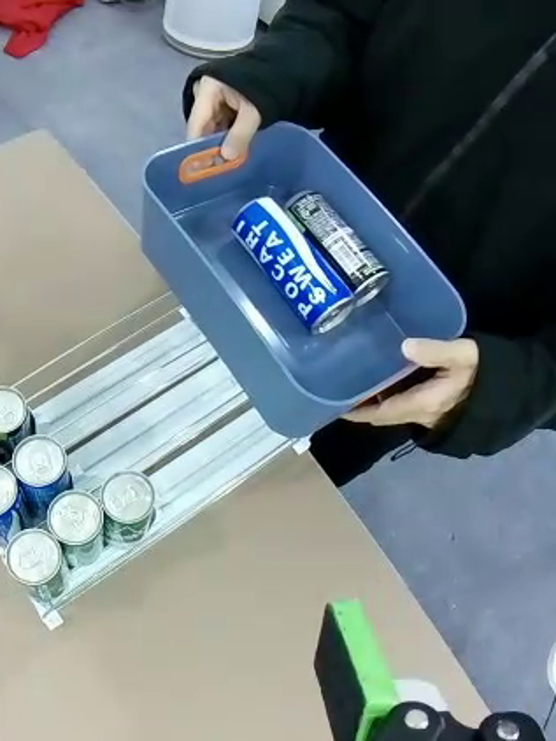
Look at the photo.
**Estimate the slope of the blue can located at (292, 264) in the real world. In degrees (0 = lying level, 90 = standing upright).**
1 deg

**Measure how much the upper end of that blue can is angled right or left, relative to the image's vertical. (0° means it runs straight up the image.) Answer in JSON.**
{"direction": "left", "degrees": 38}

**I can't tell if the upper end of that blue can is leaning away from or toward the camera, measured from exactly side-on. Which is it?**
Away

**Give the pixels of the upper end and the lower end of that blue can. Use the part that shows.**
(245, 205) and (338, 323)

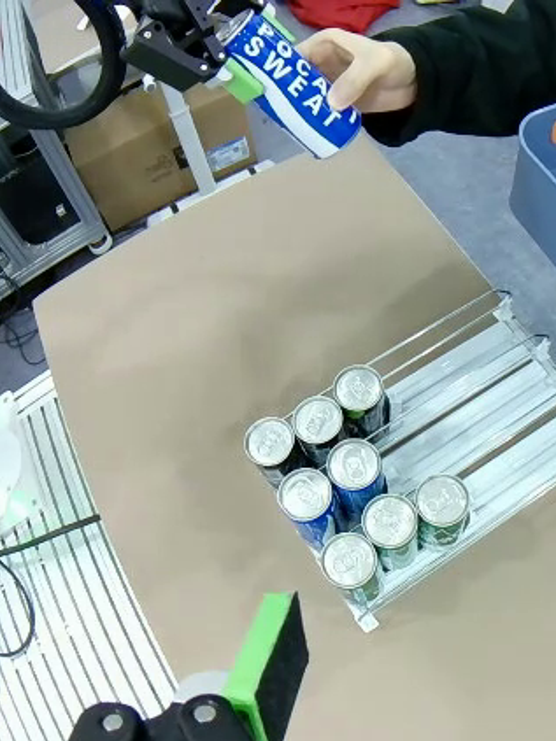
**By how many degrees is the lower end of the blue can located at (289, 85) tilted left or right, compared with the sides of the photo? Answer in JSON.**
{"direction": "right", "degrees": 36}

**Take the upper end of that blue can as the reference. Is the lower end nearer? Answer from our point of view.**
No

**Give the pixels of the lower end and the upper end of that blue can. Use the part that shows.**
(337, 151) and (240, 20)

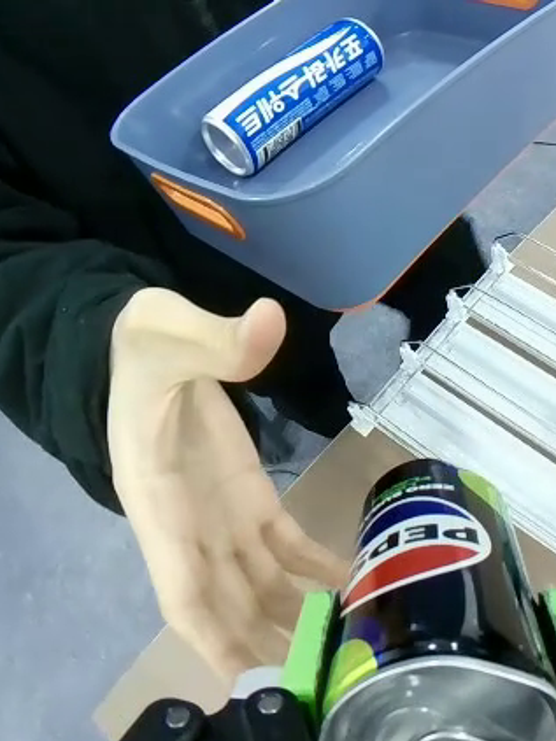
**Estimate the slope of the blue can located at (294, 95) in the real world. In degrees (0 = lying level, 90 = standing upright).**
4 deg

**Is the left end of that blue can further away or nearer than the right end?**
Nearer

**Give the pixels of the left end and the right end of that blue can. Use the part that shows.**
(214, 156) and (378, 38)

